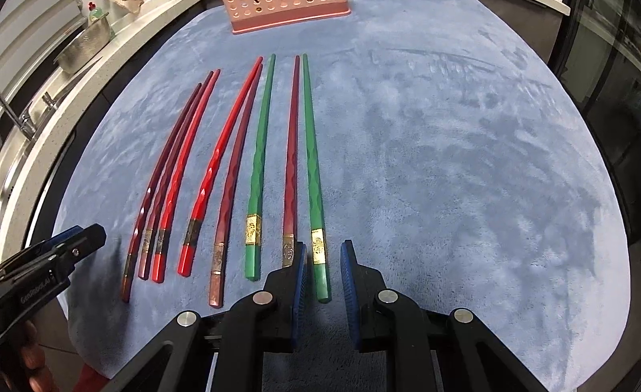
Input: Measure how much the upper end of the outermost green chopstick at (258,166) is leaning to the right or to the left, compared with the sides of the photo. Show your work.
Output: Ends: upper (273,54); lower (252,280)
Result: 5 deg to the right
